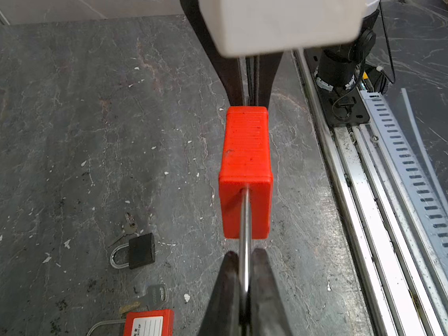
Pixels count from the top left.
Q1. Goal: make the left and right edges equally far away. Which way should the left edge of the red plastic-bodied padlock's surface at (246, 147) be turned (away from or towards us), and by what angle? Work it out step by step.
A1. Normal (right, down, forward): (-0.06, -0.69, -0.72)
Result: 0°.

